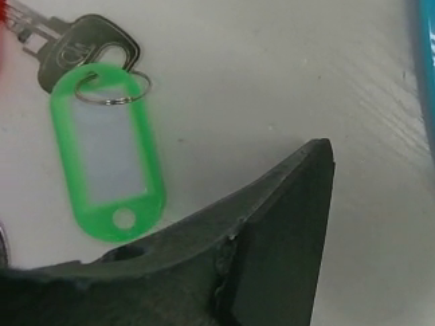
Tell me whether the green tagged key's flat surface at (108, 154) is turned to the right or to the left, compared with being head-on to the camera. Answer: Left.
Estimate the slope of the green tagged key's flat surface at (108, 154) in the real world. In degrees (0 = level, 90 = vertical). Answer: 1 degree.
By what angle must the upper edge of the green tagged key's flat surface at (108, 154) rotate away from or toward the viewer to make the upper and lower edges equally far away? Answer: Turn it 1 degree away from the viewer.
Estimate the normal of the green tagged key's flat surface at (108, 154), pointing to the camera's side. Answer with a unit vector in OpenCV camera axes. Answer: x=-0.12, y=0.04, z=-0.99
